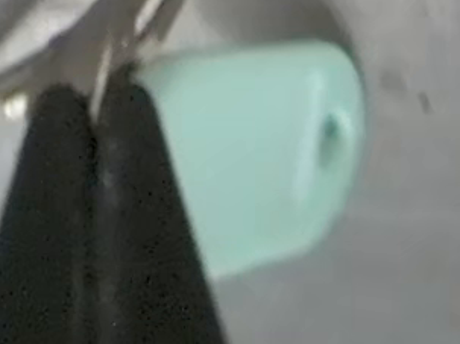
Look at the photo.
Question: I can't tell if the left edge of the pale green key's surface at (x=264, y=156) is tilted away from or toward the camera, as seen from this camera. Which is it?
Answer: Toward the camera.

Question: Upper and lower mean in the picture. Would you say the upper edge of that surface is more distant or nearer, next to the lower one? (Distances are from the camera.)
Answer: Nearer.

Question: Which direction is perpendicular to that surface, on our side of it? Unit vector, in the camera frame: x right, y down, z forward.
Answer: x=0.29, y=0.63, z=-0.72

